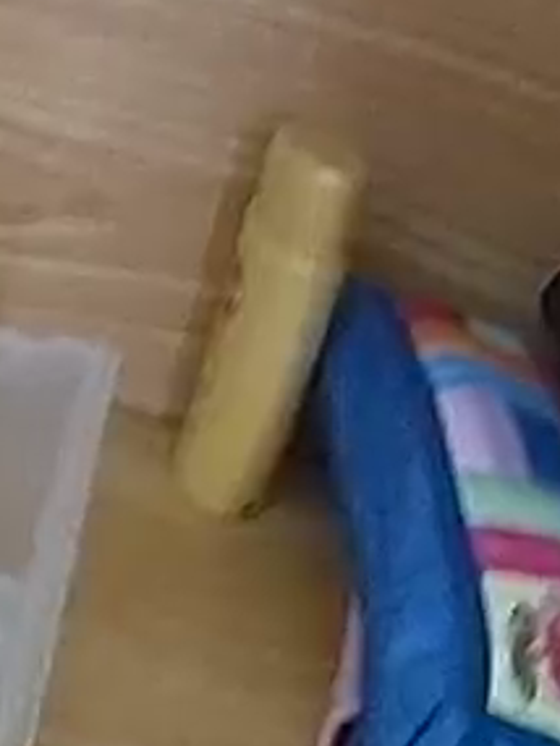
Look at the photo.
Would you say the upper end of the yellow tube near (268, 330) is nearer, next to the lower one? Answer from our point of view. Yes
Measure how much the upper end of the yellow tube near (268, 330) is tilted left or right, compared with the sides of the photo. Right by 17°
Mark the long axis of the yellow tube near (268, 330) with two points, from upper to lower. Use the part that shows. (323, 145) and (207, 514)
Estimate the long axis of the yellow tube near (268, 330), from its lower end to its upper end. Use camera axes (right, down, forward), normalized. (0.30, -0.87, -0.39)
